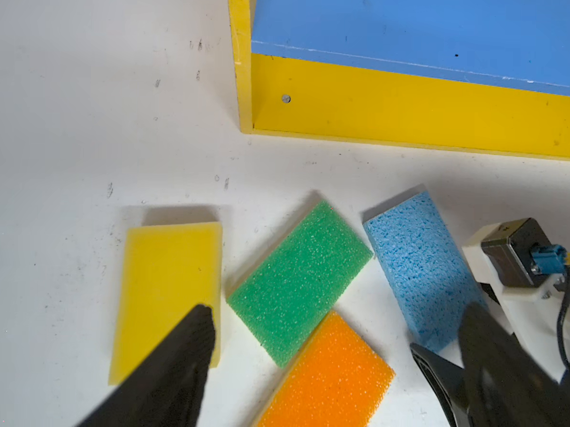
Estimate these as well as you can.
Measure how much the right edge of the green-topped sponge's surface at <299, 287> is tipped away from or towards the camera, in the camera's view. away from the camera by 9°
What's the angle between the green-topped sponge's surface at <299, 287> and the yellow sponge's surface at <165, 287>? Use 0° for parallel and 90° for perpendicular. 0°
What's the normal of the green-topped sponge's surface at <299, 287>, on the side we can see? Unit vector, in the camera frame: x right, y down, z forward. x=0.11, y=-0.18, z=-0.98
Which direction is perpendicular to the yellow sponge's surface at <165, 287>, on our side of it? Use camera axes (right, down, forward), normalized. x=0.10, y=-0.18, z=-0.98
